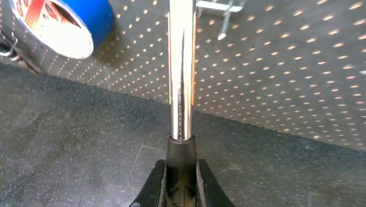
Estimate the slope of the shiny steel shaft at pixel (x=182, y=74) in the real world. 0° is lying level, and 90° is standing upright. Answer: 48°.
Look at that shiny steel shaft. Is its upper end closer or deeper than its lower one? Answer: Closer.
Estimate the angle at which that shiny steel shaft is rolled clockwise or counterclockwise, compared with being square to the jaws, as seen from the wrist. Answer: CCW by 1°.
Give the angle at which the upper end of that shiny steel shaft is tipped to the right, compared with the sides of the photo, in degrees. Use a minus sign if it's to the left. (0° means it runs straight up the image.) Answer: 0
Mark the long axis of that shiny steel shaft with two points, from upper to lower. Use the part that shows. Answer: (x=182, y=0) and (x=182, y=140)
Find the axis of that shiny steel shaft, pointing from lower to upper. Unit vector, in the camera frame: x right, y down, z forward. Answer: (0.00, -0.93, -0.38)
